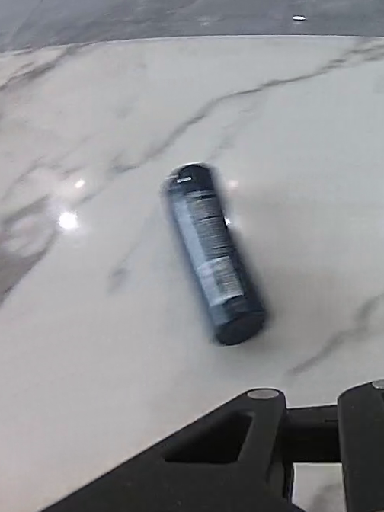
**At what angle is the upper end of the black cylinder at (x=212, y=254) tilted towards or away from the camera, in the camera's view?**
away from the camera by 39 degrees

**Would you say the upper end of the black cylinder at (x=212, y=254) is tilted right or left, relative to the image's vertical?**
left

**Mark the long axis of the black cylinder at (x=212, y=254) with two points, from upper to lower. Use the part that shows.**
(x=182, y=166) and (x=247, y=339)

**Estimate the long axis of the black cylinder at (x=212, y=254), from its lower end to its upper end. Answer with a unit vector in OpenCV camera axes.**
(-0.27, -0.74, 0.62)

